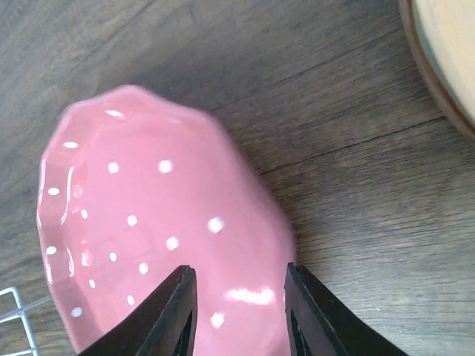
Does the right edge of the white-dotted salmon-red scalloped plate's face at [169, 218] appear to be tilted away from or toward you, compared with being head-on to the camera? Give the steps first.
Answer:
Normal (right, down, forward): x=-0.45, y=0.10, z=-0.89
Result: toward
